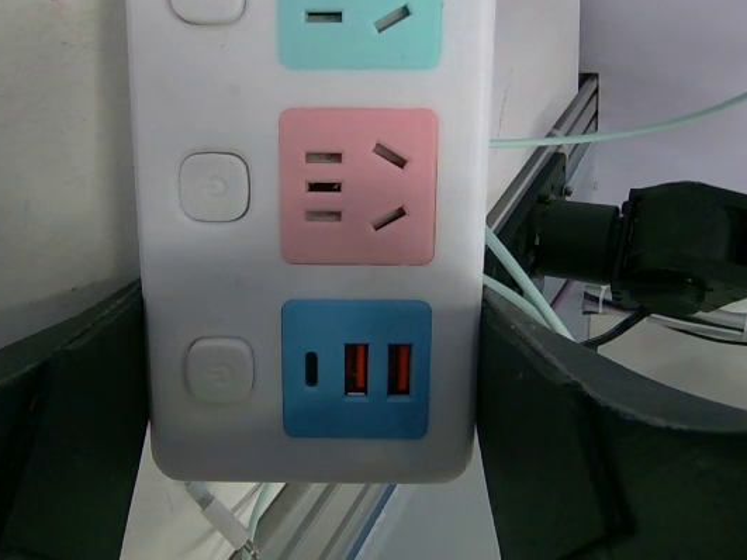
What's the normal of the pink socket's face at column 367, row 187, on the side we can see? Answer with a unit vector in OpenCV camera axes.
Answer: [0.03, 0.26, -0.97]
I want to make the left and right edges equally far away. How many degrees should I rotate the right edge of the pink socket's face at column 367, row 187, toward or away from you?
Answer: turn it 1 deg toward me
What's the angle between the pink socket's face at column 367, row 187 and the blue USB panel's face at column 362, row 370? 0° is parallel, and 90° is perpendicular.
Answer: 1 deg
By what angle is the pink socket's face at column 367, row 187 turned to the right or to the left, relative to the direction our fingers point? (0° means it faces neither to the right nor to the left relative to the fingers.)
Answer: 2 deg to the left
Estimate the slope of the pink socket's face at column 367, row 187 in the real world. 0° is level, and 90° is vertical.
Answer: 57 deg
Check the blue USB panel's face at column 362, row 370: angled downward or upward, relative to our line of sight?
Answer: downward
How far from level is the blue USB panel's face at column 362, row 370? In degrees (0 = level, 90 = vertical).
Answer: 59 deg
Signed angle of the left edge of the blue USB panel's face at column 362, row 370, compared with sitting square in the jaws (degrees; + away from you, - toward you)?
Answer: 3
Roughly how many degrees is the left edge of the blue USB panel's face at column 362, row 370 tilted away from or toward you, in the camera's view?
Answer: 1 deg away from me
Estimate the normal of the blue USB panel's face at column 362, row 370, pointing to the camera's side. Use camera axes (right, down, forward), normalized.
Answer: [0.01, 0.25, -0.97]
